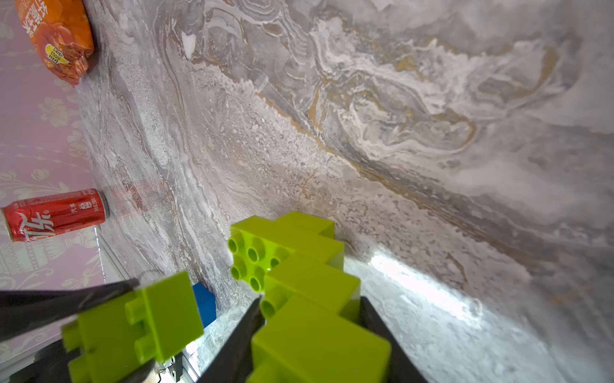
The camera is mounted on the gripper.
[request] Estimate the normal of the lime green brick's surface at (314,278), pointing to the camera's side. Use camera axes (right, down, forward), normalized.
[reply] x=0.00, y=-0.94, z=-0.33
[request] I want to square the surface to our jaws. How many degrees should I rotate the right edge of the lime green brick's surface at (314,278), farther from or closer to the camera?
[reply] 0 degrees
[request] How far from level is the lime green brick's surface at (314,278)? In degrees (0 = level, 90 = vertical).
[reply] 87 degrees
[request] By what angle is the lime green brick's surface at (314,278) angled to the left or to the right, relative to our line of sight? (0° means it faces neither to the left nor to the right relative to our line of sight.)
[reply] to the right by 1 degree
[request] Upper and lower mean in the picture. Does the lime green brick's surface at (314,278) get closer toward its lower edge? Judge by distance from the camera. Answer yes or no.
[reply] yes
